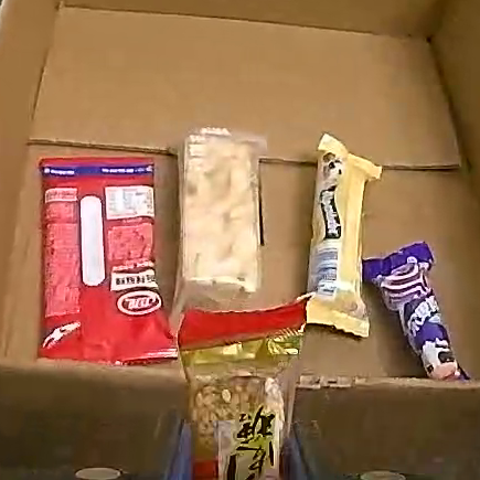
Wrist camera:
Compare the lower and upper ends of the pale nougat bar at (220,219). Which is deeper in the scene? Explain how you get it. Ends: upper (222,128); lower (219,311)
Axis, lower to upper (right, down, forward): (0.00, -0.76, 0.65)
Result: upper
